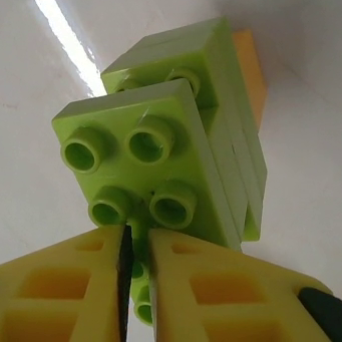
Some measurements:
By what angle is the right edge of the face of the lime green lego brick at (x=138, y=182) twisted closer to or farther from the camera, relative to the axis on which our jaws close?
closer to the camera by 13°
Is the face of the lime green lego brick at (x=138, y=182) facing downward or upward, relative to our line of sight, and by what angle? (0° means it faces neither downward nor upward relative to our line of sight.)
downward by 34°
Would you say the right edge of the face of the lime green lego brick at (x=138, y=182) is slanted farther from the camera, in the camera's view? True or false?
false
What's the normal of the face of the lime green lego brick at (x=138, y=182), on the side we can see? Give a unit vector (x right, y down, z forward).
(-0.17, 0.52, -0.83)
